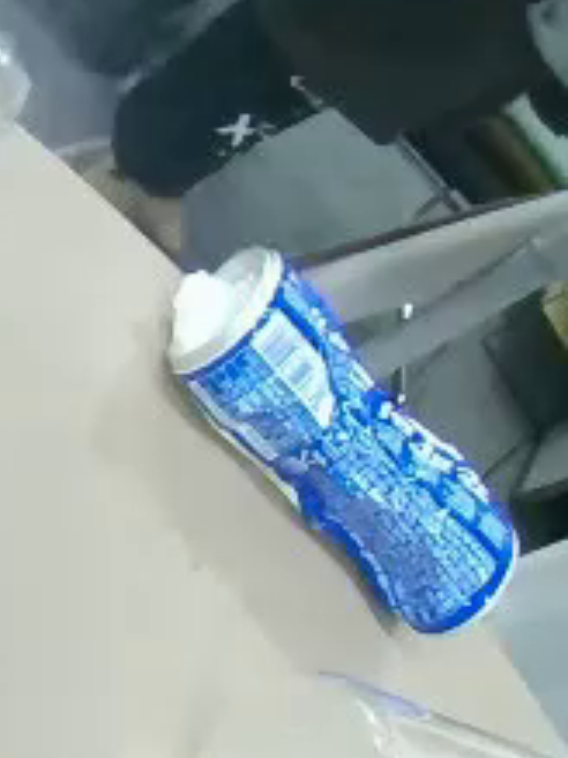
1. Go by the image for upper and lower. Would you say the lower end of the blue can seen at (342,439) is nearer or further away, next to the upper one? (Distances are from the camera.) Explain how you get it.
Ends: lower (483,610); upper (187,281)
Axis, upper to lower (right, down, forward): [0.67, 0.66, 0.34]
Result: further away
